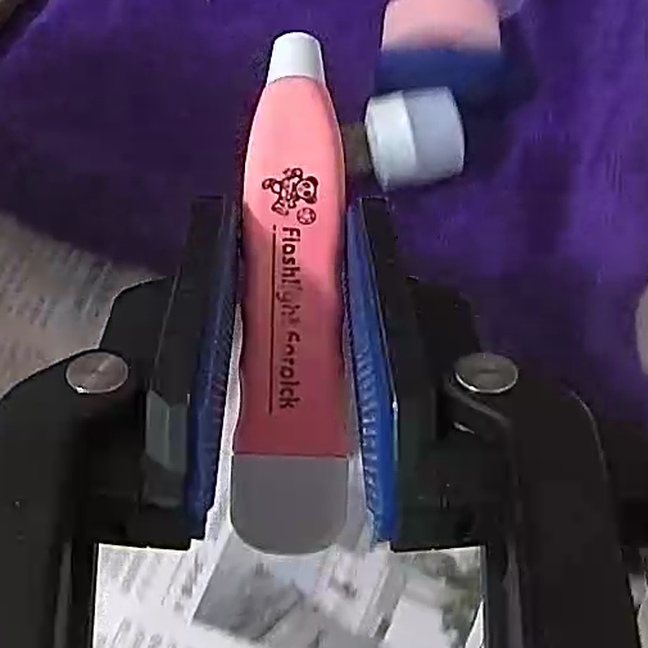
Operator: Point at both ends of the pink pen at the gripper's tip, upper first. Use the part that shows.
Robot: <296, 33> and <291, 554>
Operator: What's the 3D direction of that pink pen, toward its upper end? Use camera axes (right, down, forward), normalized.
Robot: x=-0.01, y=-0.95, z=0.30
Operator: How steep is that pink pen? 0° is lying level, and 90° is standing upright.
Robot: 1 deg
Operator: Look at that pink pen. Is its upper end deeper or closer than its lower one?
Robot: deeper
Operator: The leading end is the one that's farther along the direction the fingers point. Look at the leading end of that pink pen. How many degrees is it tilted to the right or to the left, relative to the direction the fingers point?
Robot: right by 1 deg
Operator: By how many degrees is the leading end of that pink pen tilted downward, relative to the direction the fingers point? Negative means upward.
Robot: -35
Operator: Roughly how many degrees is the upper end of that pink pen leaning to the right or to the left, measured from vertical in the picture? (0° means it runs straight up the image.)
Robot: right by 1 deg
